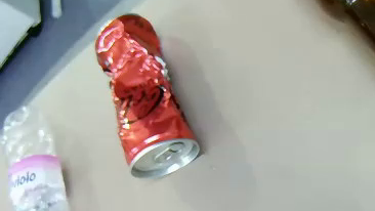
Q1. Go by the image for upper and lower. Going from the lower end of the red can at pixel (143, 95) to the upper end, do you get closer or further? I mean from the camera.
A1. further

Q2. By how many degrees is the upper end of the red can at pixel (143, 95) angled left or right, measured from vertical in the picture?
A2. 16° left

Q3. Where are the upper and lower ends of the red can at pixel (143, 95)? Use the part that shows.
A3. (123, 14) and (169, 174)

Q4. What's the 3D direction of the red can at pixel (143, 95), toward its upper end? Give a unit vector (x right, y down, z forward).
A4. (-0.31, -0.81, 0.50)

